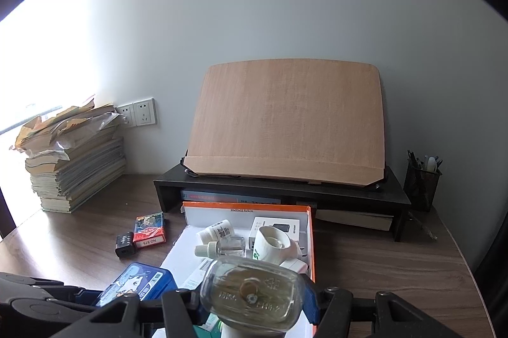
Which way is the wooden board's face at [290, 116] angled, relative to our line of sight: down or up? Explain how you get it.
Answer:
Normal (right, down, forward): x=-0.27, y=-0.24, z=-0.93
Result: Up.
